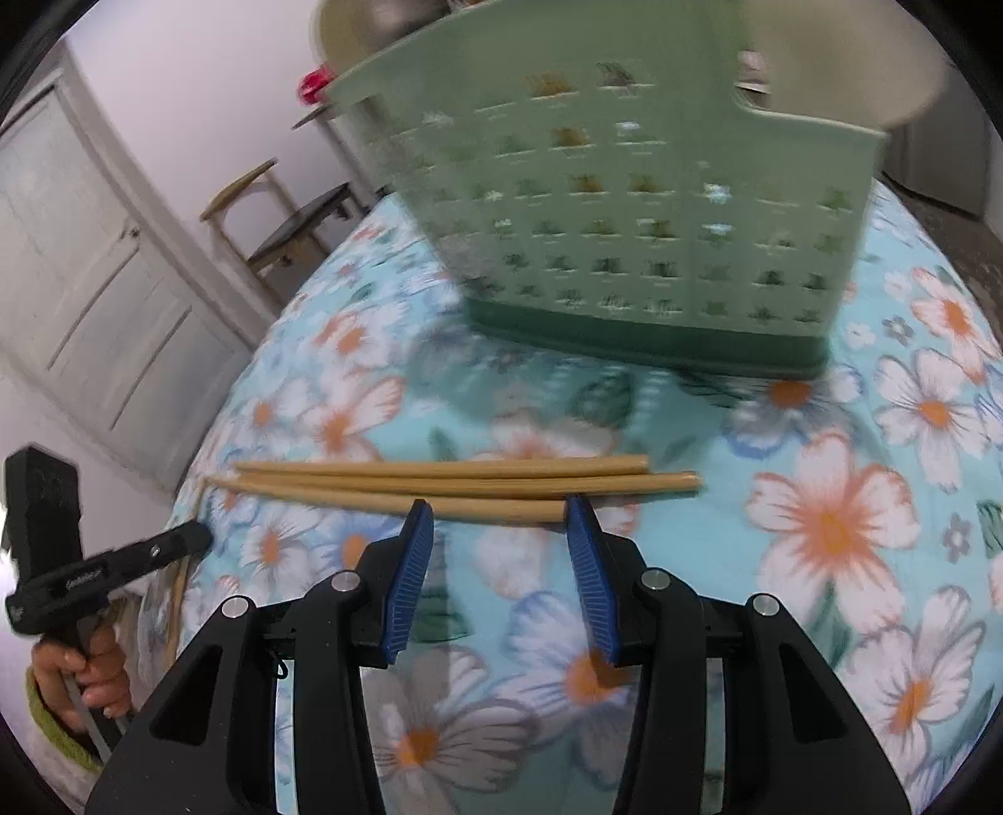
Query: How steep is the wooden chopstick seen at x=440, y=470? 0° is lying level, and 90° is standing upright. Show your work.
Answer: Ends: left x=234, y=465; right x=648, y=463
Axis, right to left (right, down, forward): x=-0.93, y=0.08, z=0.35
Up: x=-0.34, y=-0.57, z=-0.75
Result: 1°
